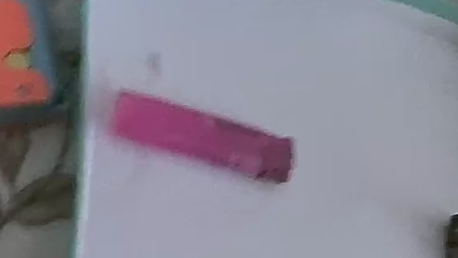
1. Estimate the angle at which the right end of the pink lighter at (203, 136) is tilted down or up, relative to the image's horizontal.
down by 19 degrees
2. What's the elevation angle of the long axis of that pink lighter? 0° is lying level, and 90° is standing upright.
1 degree
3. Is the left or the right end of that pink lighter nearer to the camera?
the left end
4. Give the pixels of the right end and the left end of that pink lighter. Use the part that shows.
(292, 168) and (113, 106)
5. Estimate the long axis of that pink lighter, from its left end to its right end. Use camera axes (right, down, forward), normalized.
x=0.92, y=0.30, z=0.25
